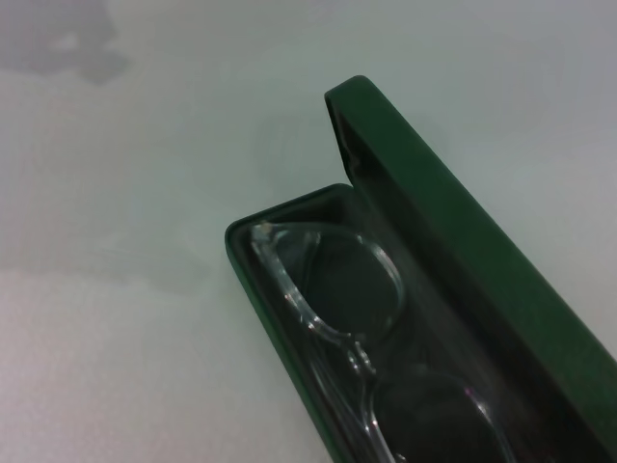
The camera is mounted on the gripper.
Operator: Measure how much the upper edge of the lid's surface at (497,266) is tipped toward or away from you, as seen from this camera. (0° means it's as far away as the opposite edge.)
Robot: 19 degrees away from me
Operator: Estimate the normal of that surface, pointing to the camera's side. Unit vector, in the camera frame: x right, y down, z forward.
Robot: (-0.27, -0.37, -0.89)
